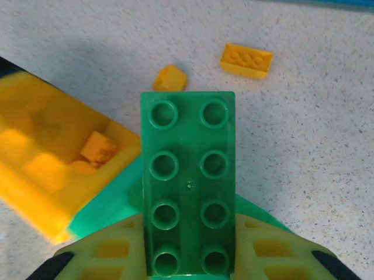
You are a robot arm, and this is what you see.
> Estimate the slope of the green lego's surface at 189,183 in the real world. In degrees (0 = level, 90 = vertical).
21°
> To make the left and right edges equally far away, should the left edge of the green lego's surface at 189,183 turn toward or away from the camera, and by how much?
Turn it away from the camera by 1°
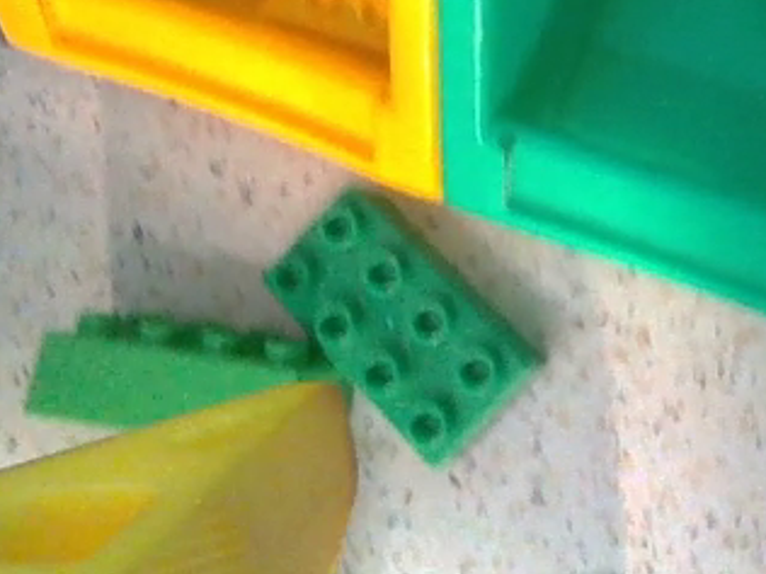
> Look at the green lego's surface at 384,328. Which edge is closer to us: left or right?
The right edge
